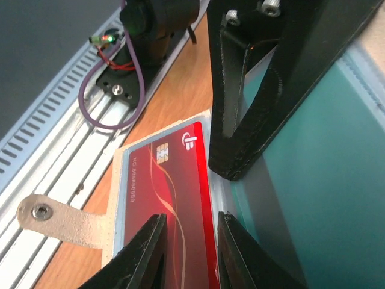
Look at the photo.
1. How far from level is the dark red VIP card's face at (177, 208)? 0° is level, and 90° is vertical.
51°
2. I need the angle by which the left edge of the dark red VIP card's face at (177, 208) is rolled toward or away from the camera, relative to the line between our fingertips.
Away from the camera by 34°
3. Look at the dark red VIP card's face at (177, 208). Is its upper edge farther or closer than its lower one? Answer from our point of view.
Farther
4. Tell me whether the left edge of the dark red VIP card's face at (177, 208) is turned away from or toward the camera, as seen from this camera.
Away from the camera
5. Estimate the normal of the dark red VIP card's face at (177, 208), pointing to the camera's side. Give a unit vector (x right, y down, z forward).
x=-0.56, y=-0.43, z=-0.71
